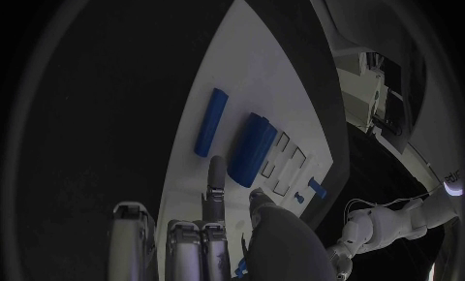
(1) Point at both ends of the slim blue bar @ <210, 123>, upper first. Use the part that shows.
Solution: <222, 90> and <199, 155>
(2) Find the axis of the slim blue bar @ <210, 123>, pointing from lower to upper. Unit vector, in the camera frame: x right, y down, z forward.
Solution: (0.43, -0.89, -0.12)
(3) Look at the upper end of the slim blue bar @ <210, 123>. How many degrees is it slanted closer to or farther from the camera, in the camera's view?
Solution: 6° closer
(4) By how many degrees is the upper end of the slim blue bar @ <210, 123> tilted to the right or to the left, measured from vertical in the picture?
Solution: 19° right
